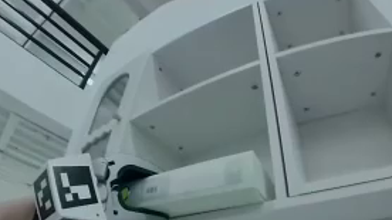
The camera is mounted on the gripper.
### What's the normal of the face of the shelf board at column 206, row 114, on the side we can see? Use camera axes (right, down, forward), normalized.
(-0.09, 0.72, -0.69)

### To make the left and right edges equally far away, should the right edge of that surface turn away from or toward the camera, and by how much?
turn it away from the camera by 5°

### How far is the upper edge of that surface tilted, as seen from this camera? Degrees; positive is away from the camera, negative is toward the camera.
-47

